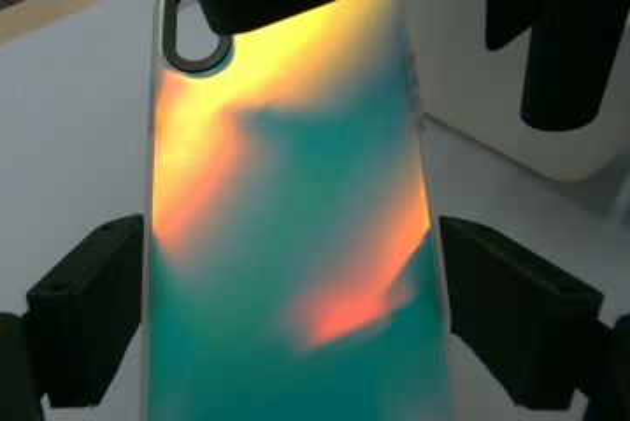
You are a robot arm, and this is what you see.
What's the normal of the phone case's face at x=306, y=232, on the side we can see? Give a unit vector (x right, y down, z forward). x=0.15, y=-0.13, z=-0.98
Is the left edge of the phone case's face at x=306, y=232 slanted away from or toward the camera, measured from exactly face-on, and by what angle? 7° toward the camera.
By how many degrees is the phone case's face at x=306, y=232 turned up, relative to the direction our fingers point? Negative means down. 25
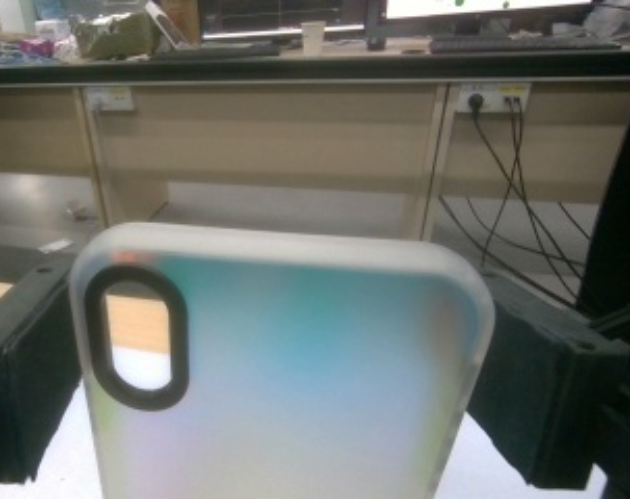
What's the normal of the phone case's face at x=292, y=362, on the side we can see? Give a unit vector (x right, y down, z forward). x=0.10, y=0.38, z=-0.92
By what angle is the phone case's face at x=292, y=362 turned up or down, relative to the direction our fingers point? 5° down.
